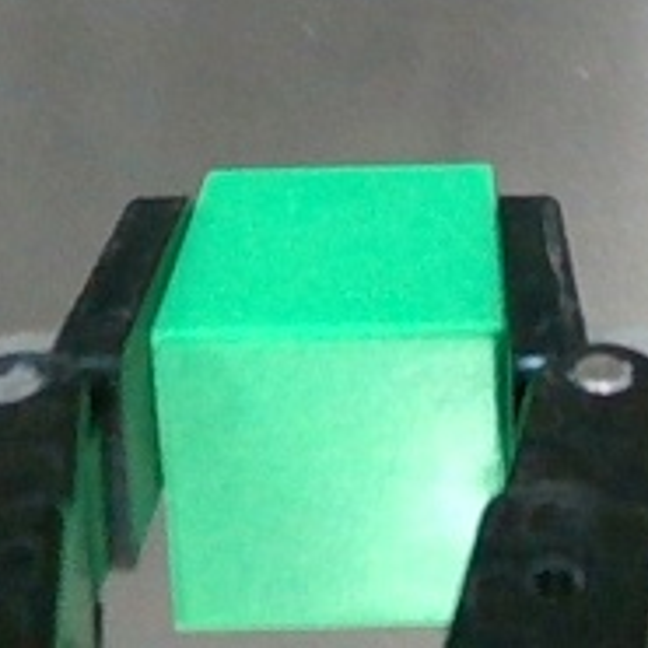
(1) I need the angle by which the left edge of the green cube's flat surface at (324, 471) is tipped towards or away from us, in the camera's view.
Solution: Away by 8 degrees.
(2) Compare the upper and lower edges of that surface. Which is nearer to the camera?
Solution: Upper.
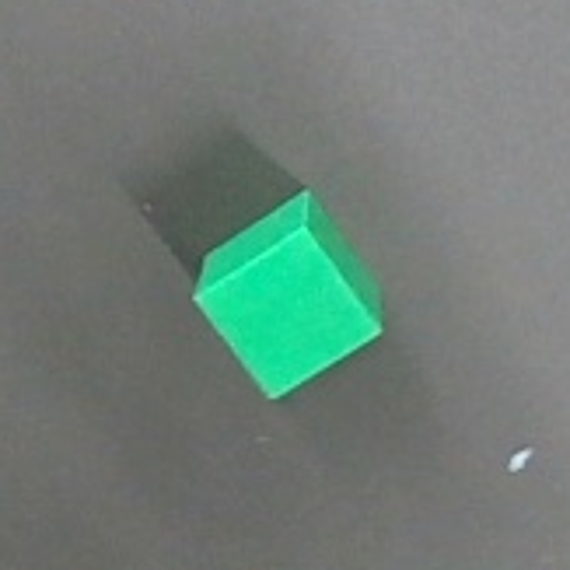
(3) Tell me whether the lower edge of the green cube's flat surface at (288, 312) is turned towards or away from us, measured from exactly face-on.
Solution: Away.
